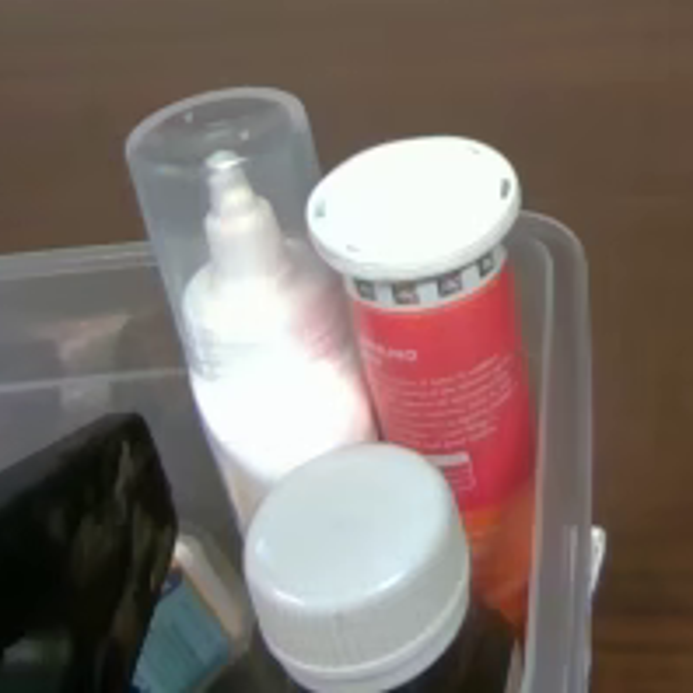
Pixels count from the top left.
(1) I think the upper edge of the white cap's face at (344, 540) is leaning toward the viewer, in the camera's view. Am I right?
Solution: No
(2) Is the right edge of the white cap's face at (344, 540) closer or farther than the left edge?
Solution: Closer
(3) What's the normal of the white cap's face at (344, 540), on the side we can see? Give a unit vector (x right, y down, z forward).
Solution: x=-0.21, y=-0.73, z=-0.65
